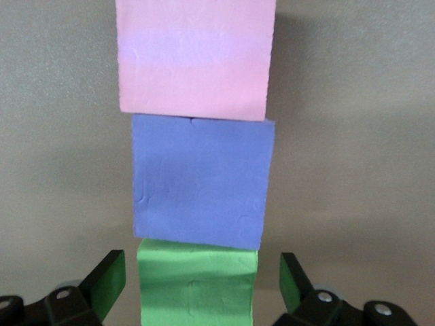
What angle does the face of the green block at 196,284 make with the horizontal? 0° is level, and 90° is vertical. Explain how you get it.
Normal (right, down, forward): (-0.05, 0.23, -0.97)
Up: (-0.04, 0.24, -0.97)
Result: 1 deg

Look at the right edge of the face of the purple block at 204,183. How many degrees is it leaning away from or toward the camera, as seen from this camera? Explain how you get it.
Normal (right, down, forward): (-0.09, 0.23, -0.97)
Result: 8 deg toward the camera

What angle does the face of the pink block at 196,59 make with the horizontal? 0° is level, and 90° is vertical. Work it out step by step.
Normal (right, down, forward): (-0.08, 0.25, -0.97)
Up: (-0.04, 0.24, -0.97)
Result: 2 deg

